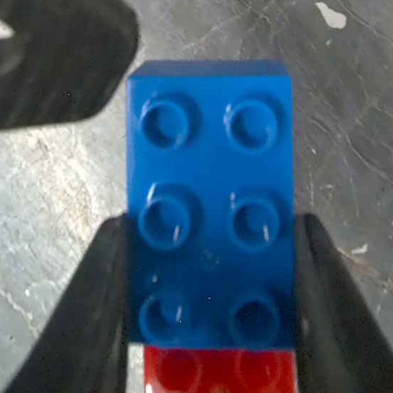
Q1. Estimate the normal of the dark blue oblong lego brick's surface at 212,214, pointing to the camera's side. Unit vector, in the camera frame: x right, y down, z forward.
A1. [-0.06, 0.21, -0.98]

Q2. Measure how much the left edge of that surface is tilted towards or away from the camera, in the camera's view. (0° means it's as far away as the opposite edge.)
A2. Away by 2°.

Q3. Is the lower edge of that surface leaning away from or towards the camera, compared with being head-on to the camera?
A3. Away.

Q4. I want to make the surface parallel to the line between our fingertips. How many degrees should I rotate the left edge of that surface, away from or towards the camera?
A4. Turn it towards the camera by 2°.

